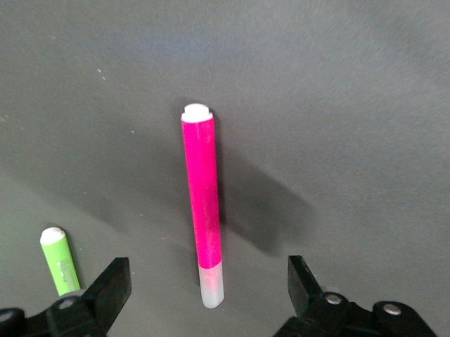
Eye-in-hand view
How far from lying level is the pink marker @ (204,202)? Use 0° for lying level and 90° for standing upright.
3 deg.
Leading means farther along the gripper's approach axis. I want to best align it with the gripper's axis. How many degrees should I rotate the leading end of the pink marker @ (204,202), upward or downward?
Turn it upward by 66 deg.
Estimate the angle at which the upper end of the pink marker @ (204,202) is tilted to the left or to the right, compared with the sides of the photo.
To the left by 4 deg.
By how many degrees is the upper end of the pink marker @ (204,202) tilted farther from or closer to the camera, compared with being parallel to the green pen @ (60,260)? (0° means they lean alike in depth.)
Closer to the camera by 5 deg.
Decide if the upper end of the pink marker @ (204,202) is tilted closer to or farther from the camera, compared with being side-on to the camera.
Closer to the camera.
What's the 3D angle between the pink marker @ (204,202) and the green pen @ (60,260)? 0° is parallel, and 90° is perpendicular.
5 deg.
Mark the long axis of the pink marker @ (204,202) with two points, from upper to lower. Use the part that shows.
(198,103) and (212,308)
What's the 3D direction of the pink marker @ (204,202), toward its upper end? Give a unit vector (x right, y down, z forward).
x=-0.02, y=-0.88, z=-0.48
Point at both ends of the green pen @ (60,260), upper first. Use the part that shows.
(50,227) and (70,293)
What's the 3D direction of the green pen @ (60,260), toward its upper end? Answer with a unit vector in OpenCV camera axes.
x=0.02, y=-0.92, z=-0.40
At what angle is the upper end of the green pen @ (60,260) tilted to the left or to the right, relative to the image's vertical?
To the left by 17 deg.
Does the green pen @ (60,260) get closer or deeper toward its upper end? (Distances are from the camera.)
Closer.
